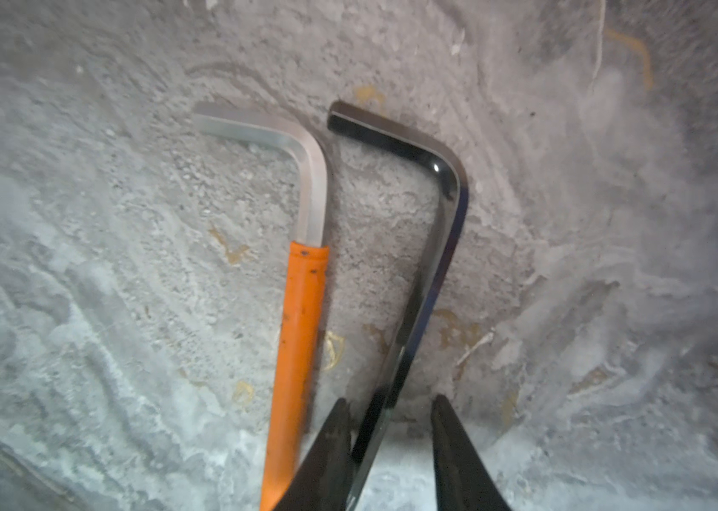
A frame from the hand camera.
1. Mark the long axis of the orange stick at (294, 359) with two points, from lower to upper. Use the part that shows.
(275, 510) and (307, 243)
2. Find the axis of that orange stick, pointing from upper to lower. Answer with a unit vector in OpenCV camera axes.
(-0.15, 0.97, 0.21)
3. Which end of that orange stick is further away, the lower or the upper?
The lower end
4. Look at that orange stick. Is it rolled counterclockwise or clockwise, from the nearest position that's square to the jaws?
Clockwise
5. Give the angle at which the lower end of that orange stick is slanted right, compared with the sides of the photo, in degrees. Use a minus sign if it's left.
-7
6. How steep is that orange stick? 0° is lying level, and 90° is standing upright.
1 degree
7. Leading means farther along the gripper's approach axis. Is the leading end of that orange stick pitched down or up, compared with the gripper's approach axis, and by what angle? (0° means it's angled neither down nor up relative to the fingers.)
Up by 74 degrees
